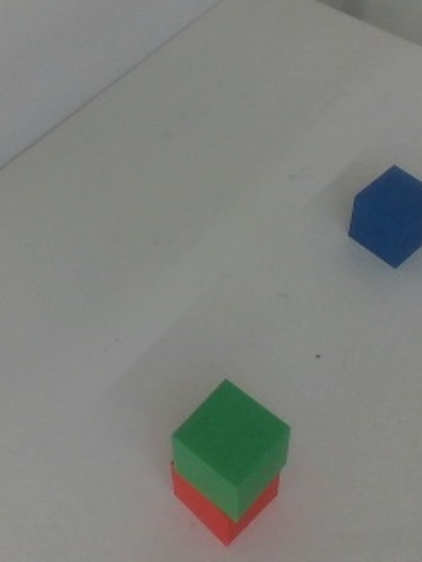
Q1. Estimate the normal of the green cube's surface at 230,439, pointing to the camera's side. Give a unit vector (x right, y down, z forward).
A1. x=-0.07, y=-0.55, z=-0.83

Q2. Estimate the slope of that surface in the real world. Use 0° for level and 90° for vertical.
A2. 4 degrees

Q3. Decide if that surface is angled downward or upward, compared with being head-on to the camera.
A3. up

